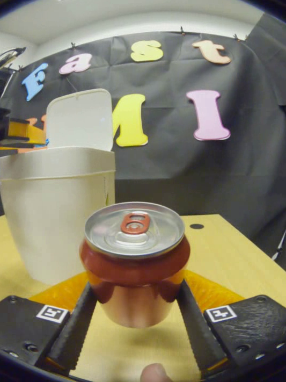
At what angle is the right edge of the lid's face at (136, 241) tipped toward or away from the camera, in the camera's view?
0 degrees
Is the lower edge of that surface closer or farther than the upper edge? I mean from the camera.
closer
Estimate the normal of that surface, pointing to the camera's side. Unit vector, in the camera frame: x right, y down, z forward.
[0.01, -0.88, -0.48]
